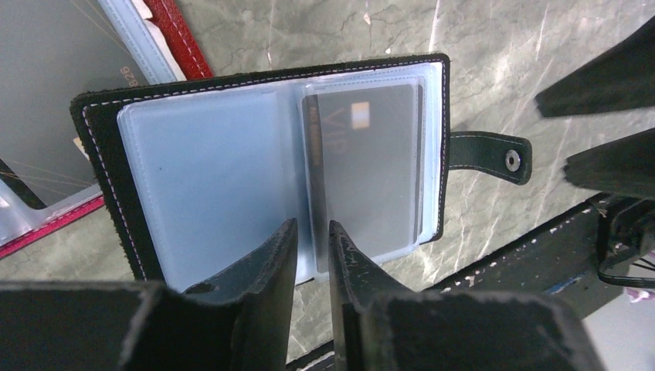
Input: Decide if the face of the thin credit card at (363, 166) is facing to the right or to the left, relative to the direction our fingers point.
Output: to the right
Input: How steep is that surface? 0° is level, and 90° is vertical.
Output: 5 degrees
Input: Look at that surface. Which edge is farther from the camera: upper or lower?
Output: the lower edge
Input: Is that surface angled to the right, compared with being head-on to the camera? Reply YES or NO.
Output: YES
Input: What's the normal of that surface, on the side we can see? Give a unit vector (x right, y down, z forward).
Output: [0.47, 0.27, -0.84]
